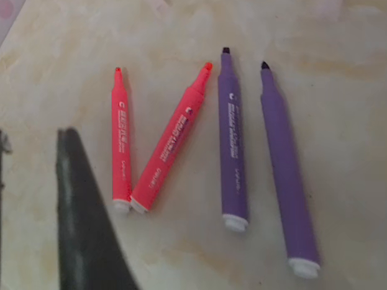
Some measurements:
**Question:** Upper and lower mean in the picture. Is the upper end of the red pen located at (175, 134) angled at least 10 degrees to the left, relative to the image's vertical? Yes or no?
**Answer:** no

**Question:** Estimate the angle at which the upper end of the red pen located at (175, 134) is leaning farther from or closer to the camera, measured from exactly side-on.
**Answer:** 4 degrees farther

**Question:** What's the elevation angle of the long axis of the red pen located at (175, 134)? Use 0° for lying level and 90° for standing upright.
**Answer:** 2 degrees

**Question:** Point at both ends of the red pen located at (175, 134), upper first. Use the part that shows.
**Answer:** (211, 63) and (136, 209)

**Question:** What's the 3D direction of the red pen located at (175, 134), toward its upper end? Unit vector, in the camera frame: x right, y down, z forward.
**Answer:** (0.52, -0.85, 0.08)

